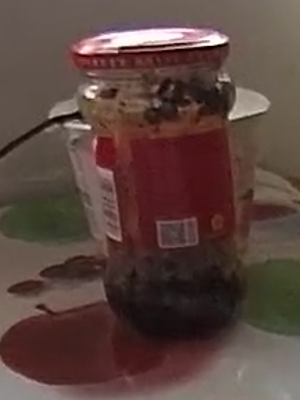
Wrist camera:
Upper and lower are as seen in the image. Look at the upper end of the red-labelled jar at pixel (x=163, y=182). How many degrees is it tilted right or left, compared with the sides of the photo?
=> left by 5°
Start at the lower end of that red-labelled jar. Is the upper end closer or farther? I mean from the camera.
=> closer
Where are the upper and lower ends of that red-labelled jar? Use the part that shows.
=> (x=147, y=28) and (x=176, y=338)
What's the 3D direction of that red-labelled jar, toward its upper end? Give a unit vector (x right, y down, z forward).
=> x=-0.08, y=-0.95, z=-0.30
